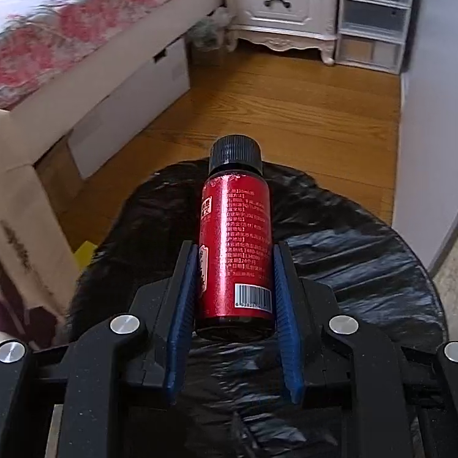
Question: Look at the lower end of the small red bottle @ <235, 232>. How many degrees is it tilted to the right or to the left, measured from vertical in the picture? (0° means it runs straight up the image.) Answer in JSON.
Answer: {"direction": "left", "degrees": 1}

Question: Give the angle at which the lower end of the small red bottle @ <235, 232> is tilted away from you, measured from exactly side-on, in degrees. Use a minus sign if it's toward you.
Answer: -34

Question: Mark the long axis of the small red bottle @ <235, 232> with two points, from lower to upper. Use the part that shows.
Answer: <234, 330> and <237, 134>

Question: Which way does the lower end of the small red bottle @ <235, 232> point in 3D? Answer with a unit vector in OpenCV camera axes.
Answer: (-0.02, 0.85, -0.53)

